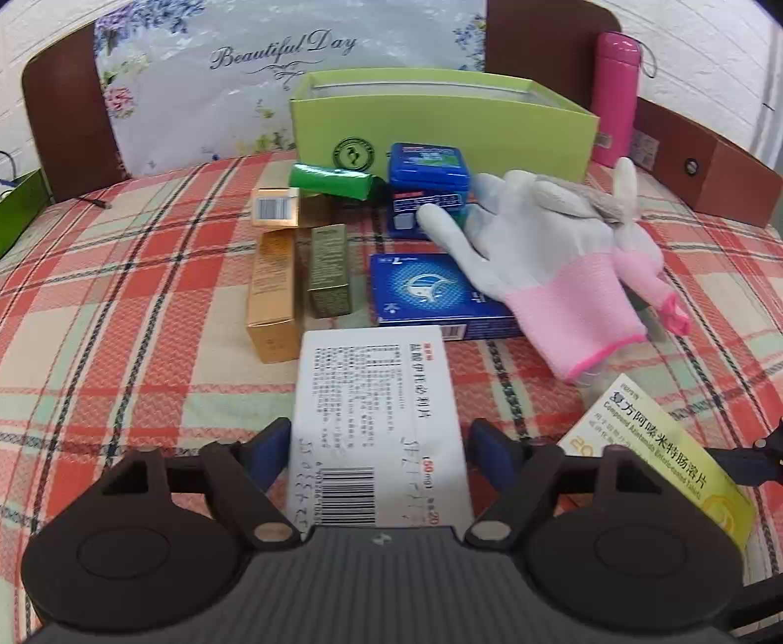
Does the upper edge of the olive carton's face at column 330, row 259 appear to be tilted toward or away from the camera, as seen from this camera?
Away from the camera.

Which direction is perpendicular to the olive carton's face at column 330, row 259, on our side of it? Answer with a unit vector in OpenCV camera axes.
(-0.03, -0.66, -0.75)

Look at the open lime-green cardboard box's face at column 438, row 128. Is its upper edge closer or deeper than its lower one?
Closer.

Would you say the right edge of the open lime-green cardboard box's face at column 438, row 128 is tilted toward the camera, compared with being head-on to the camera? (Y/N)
N

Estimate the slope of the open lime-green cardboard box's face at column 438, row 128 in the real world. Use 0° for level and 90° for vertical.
87 deg.

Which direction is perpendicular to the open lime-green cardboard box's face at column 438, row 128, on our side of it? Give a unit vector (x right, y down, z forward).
(0.10, 0.76, -0.64)

